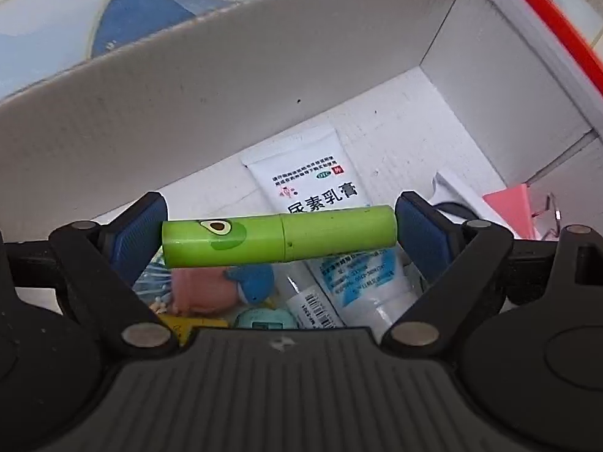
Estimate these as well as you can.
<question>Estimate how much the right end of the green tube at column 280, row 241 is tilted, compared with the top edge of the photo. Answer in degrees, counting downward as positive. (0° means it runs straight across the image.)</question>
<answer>-6</answer>
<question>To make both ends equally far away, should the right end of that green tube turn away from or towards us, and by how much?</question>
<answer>Turn it towards us by 6°.</answer>
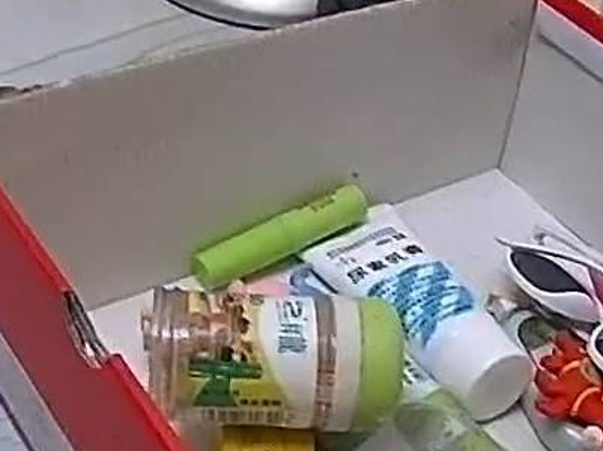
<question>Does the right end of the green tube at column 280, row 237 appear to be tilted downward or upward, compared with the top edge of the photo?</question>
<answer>Up.</answer>
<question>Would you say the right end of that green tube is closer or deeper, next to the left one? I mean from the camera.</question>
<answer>Deeper.</answer>
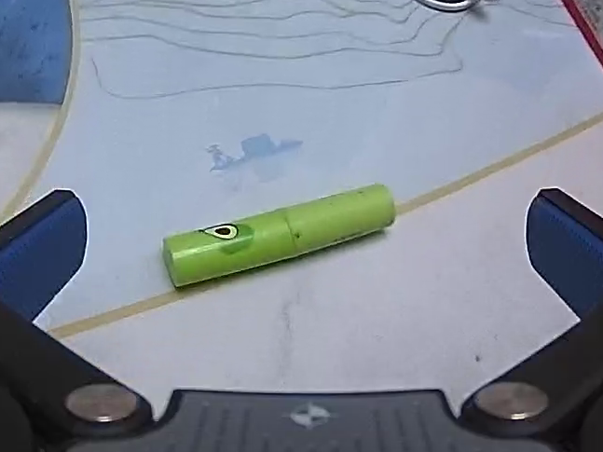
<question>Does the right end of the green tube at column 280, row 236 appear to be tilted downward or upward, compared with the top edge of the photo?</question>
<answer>Up.</answer>
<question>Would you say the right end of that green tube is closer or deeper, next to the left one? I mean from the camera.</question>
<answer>Deeper.</answer>
